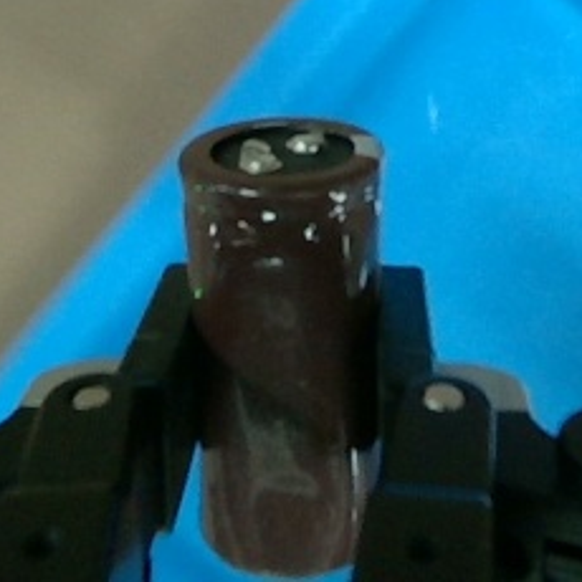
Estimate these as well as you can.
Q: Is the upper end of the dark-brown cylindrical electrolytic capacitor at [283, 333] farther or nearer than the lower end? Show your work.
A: Ends: upper [271, 121]; lower [298, 577]
Axis, lower to upper (right, down, forward): x=-0.06, y=-0.91, z=-0.41
Result: Nearer.
